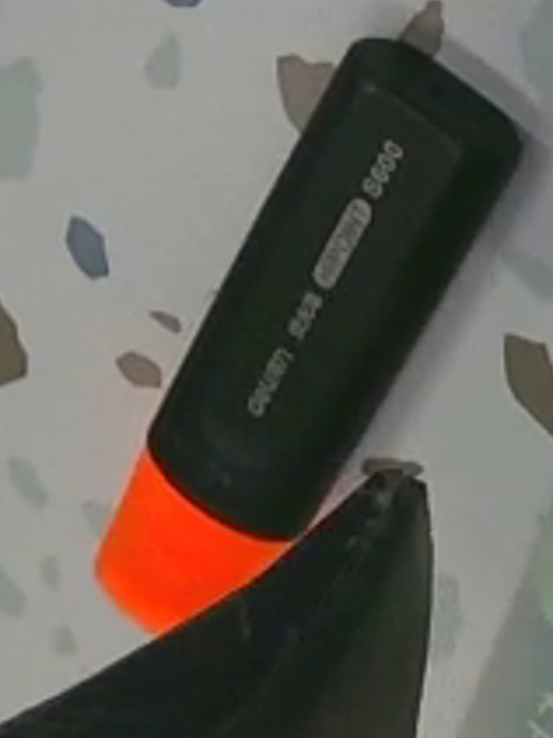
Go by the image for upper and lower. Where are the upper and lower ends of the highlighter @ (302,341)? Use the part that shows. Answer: (464,70) and (134,625)
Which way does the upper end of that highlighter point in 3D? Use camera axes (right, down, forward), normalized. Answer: [0.38, -0.66, -0.65]
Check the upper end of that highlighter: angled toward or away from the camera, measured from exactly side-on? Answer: Toward the camera.
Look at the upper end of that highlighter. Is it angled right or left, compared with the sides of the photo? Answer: Right.
